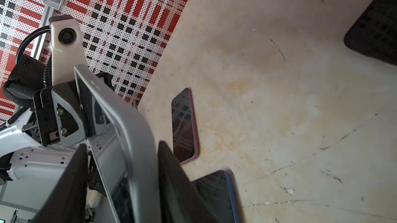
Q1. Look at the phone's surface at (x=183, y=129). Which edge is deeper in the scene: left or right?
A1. left

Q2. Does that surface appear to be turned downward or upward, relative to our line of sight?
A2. up

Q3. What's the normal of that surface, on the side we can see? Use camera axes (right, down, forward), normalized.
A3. (-0.78, -0.26, -0.57)

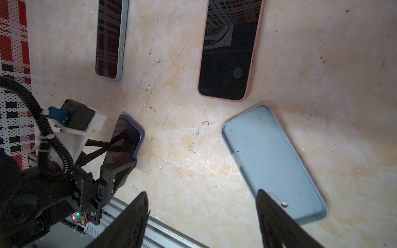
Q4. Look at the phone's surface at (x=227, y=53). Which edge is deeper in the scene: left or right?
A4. left

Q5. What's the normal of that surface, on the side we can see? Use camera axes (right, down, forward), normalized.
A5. (-0.43, 0.12, -0.89)

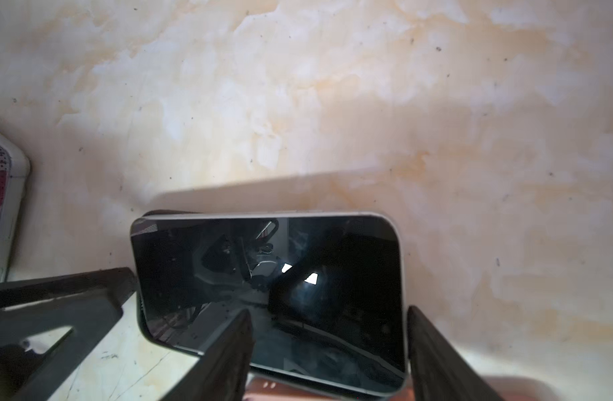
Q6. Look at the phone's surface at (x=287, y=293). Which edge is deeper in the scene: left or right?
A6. left

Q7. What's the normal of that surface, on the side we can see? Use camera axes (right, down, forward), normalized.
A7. (-0.34, 0.13, -0.93)

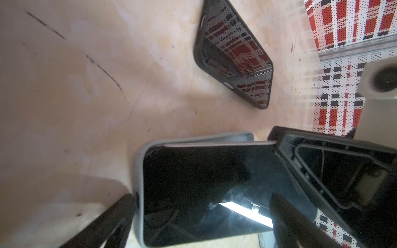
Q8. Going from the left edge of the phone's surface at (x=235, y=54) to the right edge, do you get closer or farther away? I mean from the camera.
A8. farther away

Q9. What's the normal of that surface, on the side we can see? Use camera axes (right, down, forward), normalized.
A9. (0.65, 0.10, -0.75)

